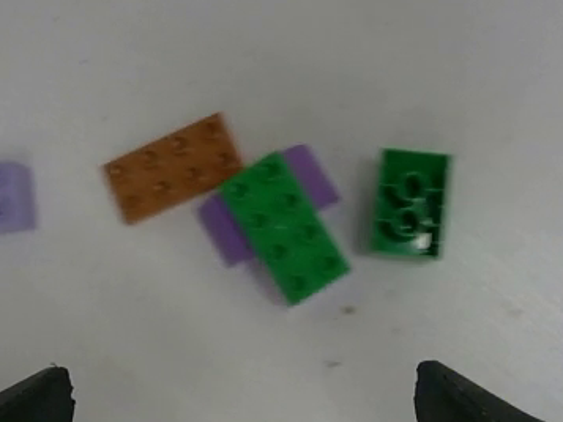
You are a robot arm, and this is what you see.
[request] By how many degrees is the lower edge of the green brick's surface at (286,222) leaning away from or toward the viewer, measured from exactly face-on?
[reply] 7° toward the viewer.
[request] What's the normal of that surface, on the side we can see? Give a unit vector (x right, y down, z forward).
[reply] (-0.05, -0.13, -0.99)
